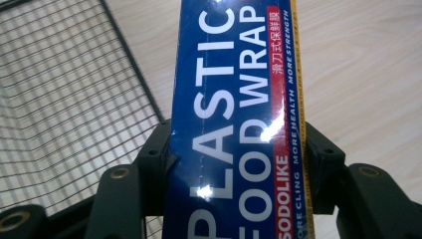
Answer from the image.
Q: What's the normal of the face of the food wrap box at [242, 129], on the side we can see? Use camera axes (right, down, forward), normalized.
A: (-0.09, -0.25, -0.97)
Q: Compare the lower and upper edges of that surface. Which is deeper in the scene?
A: Upper
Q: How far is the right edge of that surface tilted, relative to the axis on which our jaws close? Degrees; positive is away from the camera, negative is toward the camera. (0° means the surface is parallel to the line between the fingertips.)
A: -5
